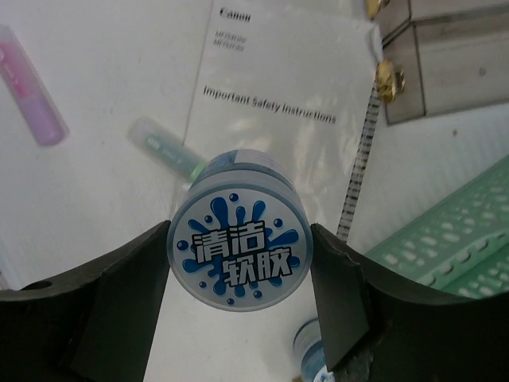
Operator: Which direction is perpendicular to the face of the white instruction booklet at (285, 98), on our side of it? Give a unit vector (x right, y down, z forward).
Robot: x=-0.03, y=0.07, z=-1.00
